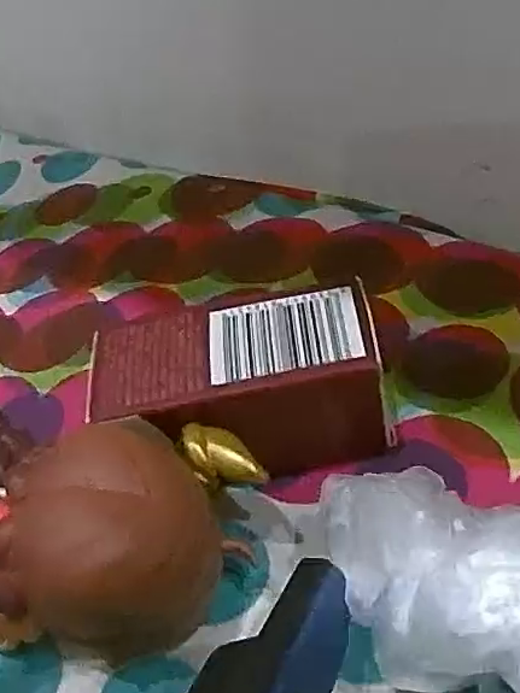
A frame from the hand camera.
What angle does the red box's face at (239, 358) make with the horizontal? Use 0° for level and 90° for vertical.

1°

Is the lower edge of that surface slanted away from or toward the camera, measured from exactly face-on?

Toward

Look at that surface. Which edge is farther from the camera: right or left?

Left

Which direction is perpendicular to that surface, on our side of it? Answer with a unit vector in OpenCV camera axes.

[-0.19, -0.69, -0.70]

